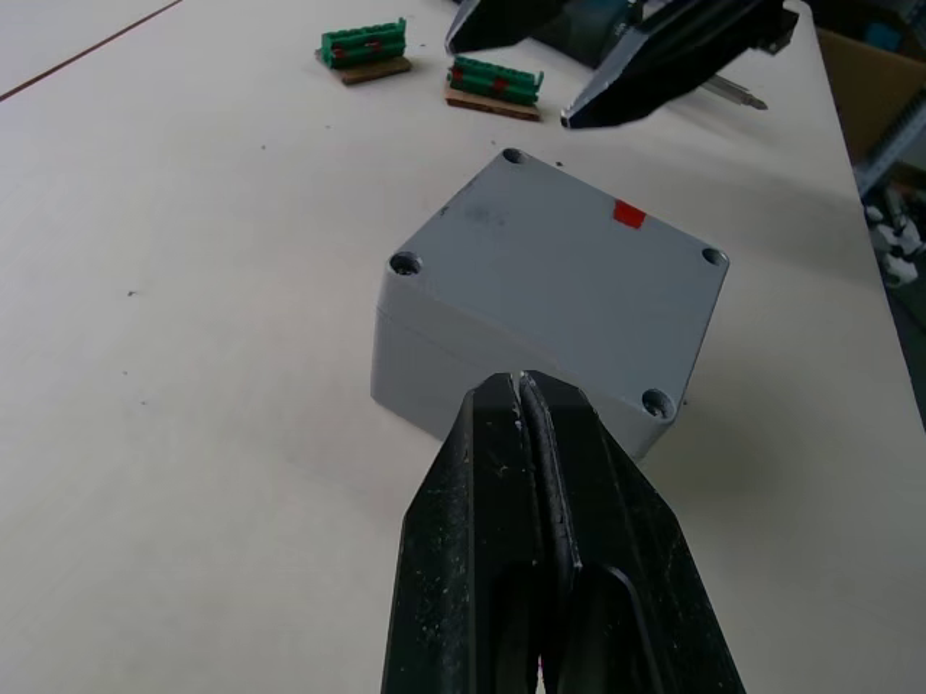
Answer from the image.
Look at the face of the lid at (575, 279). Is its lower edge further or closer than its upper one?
closer
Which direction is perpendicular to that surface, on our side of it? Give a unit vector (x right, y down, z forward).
(0.21, -0.59, -0.78)
